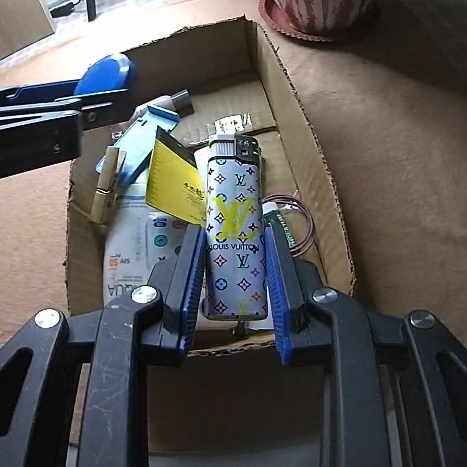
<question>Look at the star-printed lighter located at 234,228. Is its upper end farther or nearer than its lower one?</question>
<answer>Farther.</answer>
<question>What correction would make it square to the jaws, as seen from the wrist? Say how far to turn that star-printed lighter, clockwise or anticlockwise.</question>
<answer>Turn it clockwise by 3 degrees.</answer>
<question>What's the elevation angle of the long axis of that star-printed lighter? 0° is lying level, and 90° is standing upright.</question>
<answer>6 degrees.</answer>
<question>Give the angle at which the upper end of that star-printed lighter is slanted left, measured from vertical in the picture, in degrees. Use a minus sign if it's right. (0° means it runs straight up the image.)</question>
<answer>2</answer>
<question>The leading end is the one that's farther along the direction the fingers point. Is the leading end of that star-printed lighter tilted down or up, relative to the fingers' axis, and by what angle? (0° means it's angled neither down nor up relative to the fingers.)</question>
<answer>Up by 48 degrees.</answer>
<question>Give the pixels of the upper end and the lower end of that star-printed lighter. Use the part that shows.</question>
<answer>231,134 and 237,321</answer>
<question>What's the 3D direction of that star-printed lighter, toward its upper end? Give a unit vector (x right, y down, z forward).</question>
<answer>(-0.03, -0.98, 0.21)</answer>
